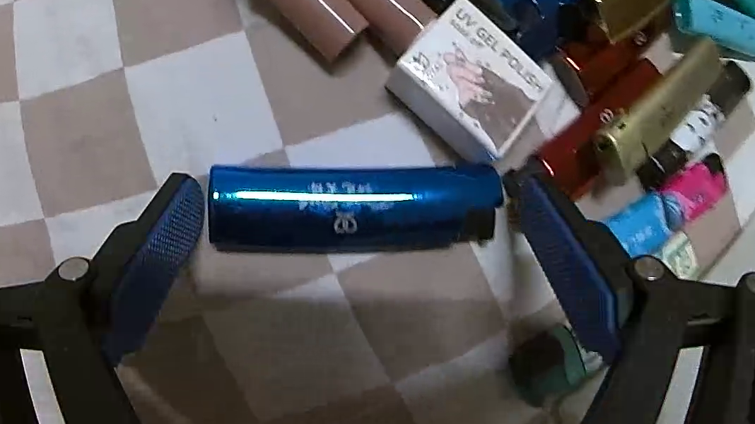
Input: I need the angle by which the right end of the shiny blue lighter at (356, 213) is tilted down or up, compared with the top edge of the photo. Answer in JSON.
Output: {"direction": "up", "degrees": 1}
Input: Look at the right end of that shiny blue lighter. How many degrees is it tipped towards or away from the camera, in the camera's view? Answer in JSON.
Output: {"direction": "away", "degrees": 7}
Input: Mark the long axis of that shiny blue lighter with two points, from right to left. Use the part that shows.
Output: (504, 203) and (207, 210)
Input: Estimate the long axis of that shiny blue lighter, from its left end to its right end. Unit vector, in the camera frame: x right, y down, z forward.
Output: (0.99, -0.03, 0.16)
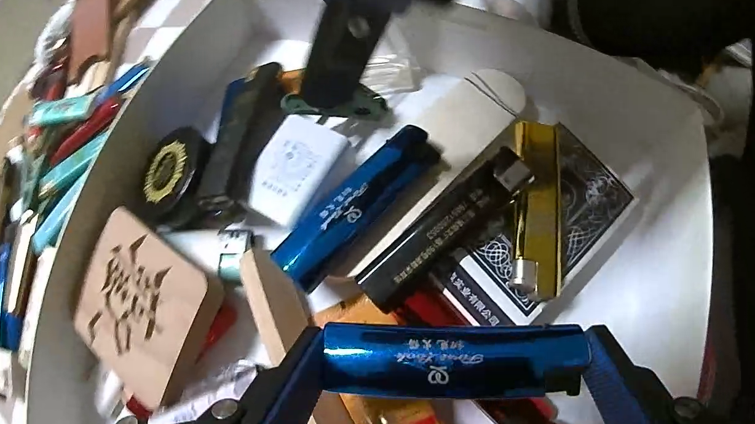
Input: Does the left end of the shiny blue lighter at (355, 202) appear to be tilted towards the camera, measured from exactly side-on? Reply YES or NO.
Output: YES
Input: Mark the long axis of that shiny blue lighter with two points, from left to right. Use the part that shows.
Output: (285, 272) and (429, 136)
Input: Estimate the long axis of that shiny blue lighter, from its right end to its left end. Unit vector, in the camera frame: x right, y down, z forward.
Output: (-0.70, 0.67, -0.24)
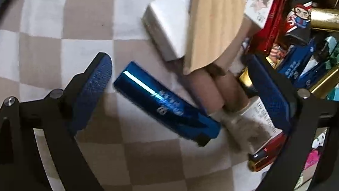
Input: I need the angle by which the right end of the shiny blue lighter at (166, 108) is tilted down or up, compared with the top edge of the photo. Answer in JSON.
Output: {"direction": "down", "degrees": 35}
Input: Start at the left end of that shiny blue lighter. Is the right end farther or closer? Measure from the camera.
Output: Farther.
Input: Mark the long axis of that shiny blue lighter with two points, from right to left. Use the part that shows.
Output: (215, 138) and (121, 72)
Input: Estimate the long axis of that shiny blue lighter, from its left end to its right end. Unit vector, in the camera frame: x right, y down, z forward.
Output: (0.78, 0.59, 0.21)
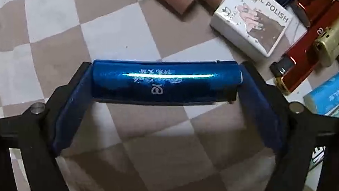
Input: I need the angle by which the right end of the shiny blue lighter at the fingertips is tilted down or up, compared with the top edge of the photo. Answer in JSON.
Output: {"direction": "up", "degrees": 1}
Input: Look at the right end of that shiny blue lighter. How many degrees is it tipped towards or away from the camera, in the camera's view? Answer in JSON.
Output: {"direction": "towards", "degrees": 1}
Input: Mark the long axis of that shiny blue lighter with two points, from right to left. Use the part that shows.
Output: (242, 80) and (91, 82)
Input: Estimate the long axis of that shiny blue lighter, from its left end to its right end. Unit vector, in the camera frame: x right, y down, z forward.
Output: (1.00, -0.01, -0.01)
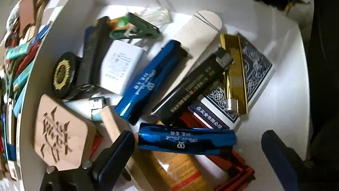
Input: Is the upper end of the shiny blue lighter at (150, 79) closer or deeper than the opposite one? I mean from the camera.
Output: Deeper.
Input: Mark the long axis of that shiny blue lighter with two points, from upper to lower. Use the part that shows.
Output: (180, 43) and (122, 117)
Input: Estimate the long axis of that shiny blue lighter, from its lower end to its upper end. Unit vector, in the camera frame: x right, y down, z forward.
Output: (0.58, -0.80, 0.16)
